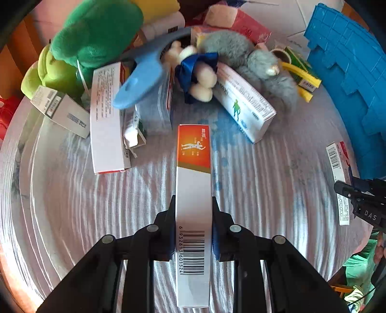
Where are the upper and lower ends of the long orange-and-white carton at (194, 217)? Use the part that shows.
(194, 124) and (193, 307)
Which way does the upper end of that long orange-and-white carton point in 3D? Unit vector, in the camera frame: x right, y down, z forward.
x=0.00, y=-0.95, z=0.31
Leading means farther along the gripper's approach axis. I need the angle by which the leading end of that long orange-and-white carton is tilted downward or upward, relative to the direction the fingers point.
59° up
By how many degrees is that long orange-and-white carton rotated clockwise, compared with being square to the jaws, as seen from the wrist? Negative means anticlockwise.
0
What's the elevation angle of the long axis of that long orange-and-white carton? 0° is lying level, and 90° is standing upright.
5°
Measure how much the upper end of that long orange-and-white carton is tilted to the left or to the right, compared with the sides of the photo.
0°
